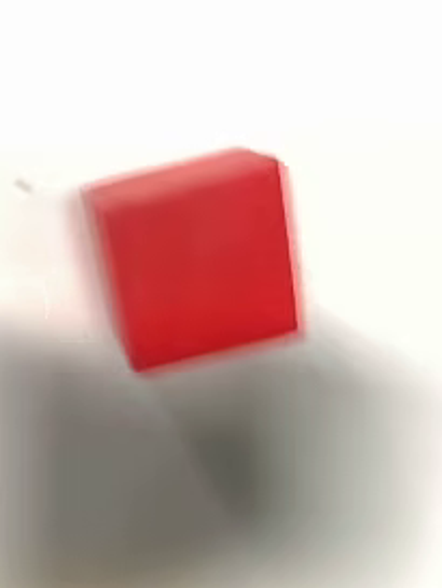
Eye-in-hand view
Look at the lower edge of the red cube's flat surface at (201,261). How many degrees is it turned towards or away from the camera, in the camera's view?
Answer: Away by 7 deg
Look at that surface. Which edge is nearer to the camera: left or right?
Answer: Left
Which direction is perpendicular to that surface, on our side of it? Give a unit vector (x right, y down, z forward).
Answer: (0.26, 0.15, -0.95)
